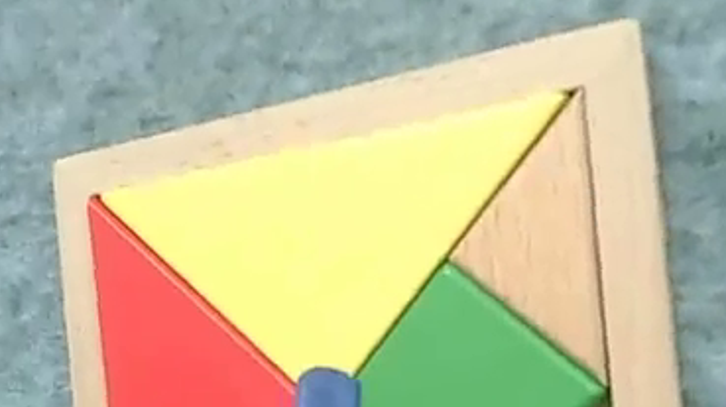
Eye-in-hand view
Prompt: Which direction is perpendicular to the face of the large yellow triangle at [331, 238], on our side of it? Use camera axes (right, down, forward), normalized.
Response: [-0.42, -0.16, -0.89]

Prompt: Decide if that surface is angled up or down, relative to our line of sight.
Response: Up

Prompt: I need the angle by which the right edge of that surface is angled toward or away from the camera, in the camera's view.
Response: Toward the camera by 27°

